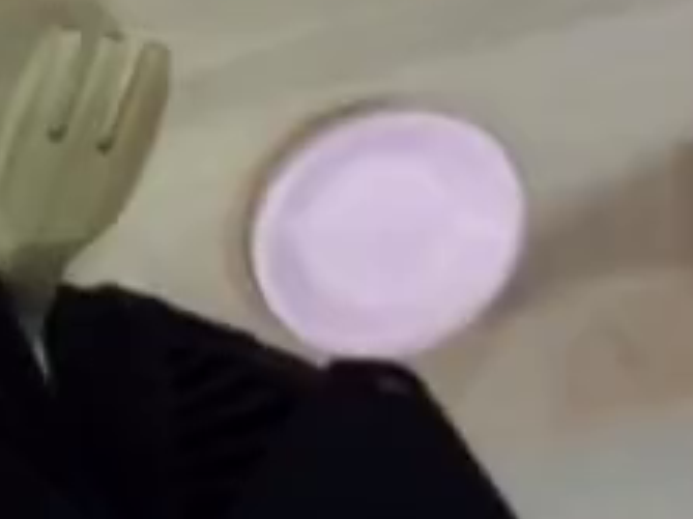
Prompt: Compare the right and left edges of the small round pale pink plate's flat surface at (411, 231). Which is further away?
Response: Right.

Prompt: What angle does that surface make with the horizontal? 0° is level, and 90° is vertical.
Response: 2 deg.

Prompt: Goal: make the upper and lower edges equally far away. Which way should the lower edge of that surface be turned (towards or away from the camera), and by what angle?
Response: Turn it 19 deg towards the camera.

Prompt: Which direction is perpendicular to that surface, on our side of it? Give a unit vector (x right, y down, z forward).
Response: [0.43, 0.31, -0.85]

